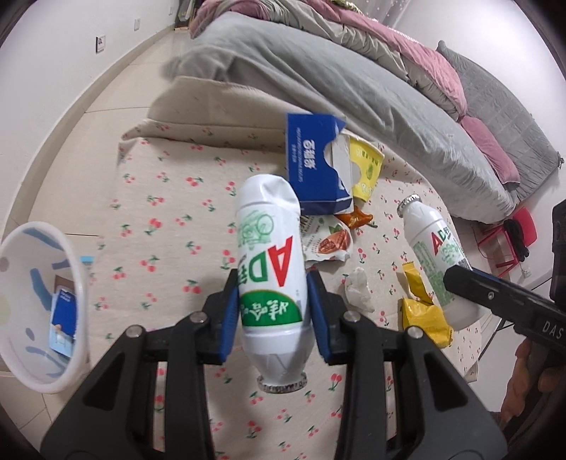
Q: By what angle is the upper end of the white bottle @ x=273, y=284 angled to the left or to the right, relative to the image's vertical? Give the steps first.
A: Ends: upper x=265, y=174; lower x=282, y=392
Result: left by 5 degrees
